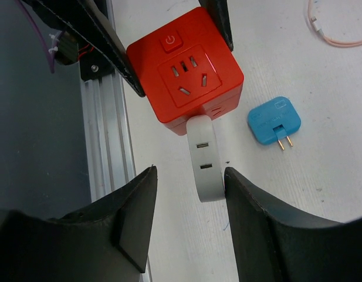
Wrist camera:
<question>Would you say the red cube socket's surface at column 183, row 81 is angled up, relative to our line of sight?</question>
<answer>Yep.</answer>
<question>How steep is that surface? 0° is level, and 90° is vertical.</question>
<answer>9 deg.</answer>
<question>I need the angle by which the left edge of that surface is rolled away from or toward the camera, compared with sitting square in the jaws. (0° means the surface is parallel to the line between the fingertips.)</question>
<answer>7 deg away.</answer>
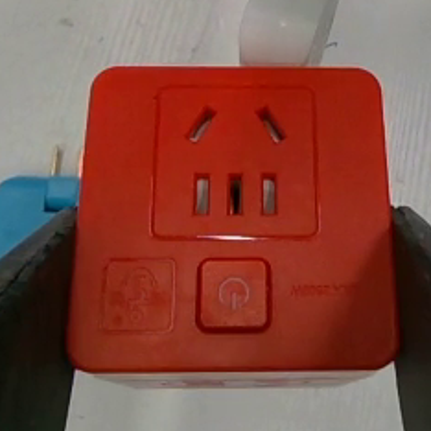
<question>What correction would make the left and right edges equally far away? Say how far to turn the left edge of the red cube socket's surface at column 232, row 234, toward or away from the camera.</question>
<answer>Turn it 2 deg toward the camera.</answer>
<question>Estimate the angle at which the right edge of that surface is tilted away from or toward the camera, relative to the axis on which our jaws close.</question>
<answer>1 deg away.</answer>
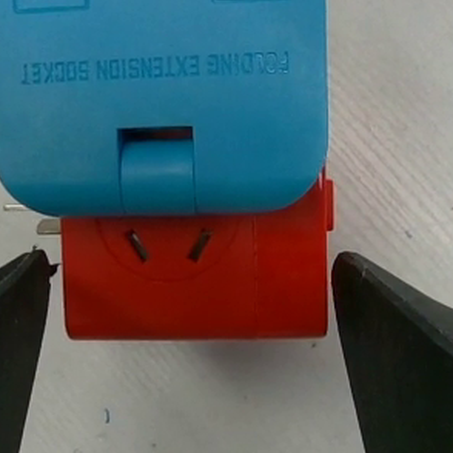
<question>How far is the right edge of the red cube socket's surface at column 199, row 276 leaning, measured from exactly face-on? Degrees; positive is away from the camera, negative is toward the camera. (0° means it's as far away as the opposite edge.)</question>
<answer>-3</answer>
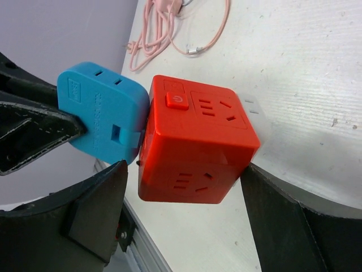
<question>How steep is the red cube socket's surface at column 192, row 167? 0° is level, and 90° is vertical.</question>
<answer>77 deg.</answer>
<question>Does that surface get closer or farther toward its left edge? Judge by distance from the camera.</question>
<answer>Closer.</answer>
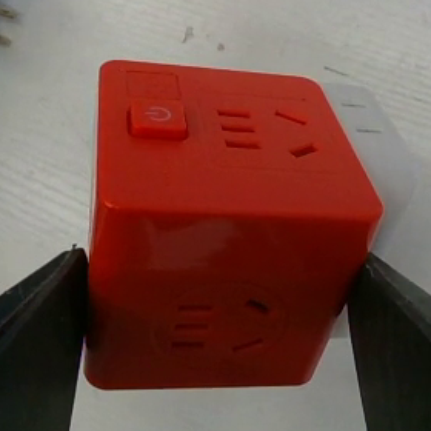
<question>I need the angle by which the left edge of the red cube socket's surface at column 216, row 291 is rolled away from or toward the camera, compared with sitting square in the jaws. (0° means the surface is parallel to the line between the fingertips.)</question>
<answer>8 deg toward.</answer>
